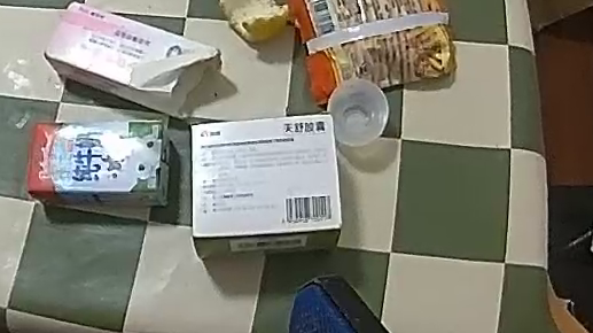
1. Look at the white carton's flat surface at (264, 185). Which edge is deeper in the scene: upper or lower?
The upper edge
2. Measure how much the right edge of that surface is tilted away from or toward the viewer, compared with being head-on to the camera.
0°
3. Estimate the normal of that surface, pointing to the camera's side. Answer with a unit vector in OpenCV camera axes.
(0.03, -0.28, -0.96)
